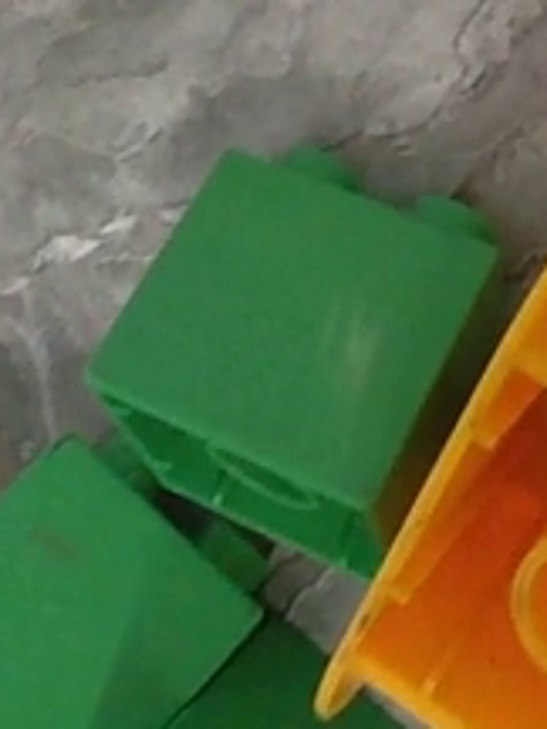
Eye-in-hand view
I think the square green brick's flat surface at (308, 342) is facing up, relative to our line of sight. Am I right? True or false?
True
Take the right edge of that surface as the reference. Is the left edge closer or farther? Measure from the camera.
Farther
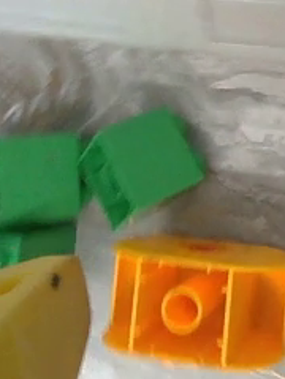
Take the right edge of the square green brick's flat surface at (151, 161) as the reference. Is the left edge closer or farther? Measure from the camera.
Closer
